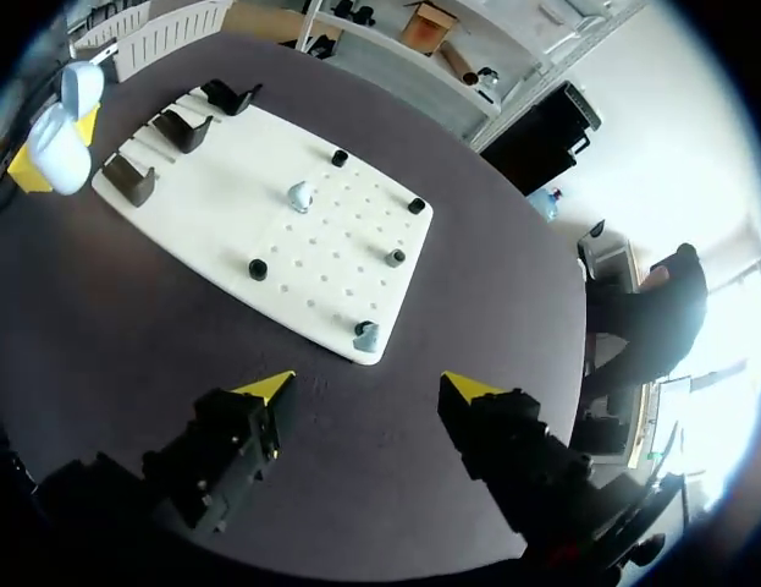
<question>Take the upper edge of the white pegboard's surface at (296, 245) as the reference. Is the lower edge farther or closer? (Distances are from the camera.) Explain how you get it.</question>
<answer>Normal (right, down, forward): (0.42, -0.25, -0.87)
Result: closer</answer>
